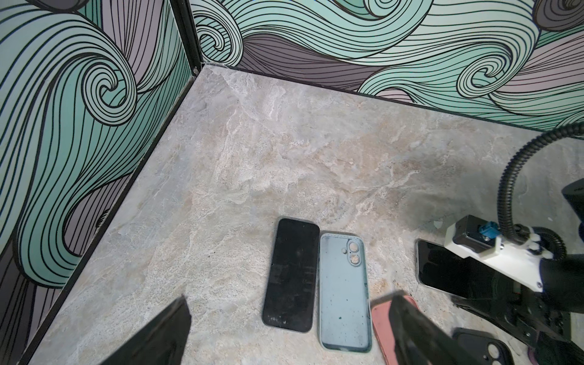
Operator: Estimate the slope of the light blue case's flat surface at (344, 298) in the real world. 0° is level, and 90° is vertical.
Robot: 1°
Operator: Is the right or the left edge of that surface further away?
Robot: right
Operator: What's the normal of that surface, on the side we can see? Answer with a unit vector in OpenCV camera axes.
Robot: (0.10, -0.52, -0.85)
